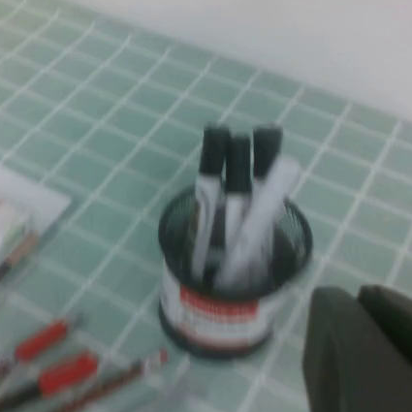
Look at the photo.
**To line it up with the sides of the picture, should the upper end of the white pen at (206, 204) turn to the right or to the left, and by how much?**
turn it 7 degrees left

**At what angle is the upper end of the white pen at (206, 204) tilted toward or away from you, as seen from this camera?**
2 degrees away

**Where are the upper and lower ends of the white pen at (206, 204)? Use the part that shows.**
(215, 126) and (197, 280)

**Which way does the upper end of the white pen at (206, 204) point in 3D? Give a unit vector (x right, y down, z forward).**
(0.12, -0.99, 0.04)

